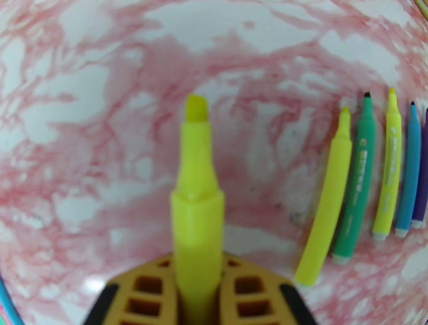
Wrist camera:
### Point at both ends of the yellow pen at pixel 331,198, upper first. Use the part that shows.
345,107 and 302,284

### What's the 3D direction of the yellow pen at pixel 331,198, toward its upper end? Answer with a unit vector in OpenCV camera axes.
[0.27, -0.96, 0.09]

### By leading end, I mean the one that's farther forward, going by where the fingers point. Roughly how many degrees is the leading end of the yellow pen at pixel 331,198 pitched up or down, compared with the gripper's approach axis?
Up by 56°

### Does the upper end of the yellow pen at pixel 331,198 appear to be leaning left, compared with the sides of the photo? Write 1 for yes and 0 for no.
0

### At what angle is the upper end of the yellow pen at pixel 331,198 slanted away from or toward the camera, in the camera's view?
Away by 4°

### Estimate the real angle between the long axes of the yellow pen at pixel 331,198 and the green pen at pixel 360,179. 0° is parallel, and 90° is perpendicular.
1°

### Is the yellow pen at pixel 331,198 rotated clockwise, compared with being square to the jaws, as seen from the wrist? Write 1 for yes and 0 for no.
1

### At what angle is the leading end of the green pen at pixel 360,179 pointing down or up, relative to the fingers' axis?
Up by 56°

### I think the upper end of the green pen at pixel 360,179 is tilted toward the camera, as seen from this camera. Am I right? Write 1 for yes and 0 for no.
0

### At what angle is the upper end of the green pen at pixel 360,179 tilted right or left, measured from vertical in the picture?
Right by 9°

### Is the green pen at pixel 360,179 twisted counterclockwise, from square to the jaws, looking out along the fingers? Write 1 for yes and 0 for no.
0

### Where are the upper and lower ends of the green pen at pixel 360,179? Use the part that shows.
366,92 and 338,263

